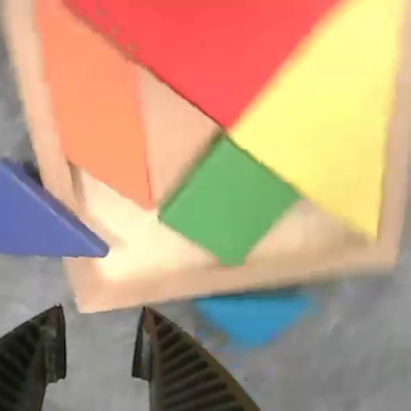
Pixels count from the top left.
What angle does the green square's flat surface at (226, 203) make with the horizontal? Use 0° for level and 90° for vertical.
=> 3 deg
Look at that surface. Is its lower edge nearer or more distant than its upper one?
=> more distant
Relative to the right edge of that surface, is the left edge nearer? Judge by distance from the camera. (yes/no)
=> yes
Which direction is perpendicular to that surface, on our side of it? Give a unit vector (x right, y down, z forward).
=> [0.27, 0.43, -0.86]
